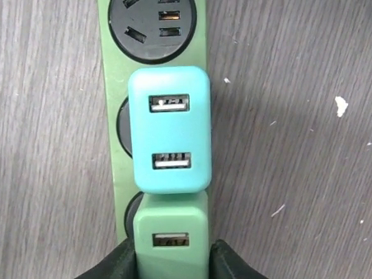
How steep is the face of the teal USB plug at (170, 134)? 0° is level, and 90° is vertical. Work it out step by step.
Normal (right, down, forward): (-0.02, 0.10, -1.00)
Up: (0.06, 0.08, -0.99)
Result: 5 degrees
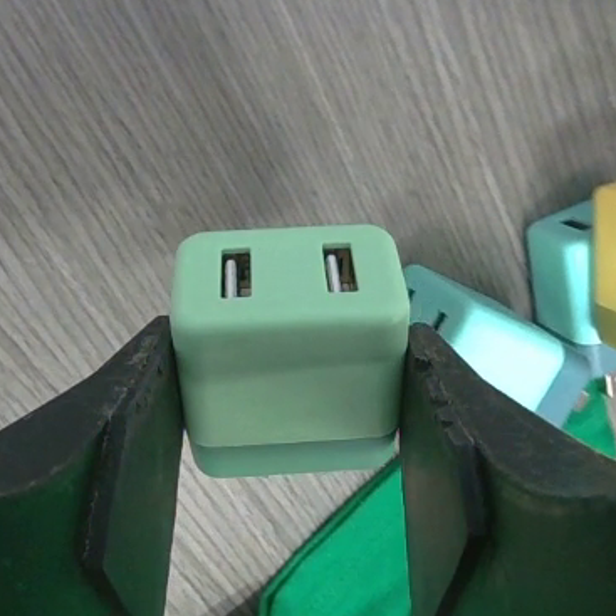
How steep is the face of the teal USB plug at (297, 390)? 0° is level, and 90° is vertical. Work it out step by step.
Normal (right, down, forward): (0.06, 0.66, -0.75)
Up: (0.33, 0.35, -0.88)
Result: 25 degrees
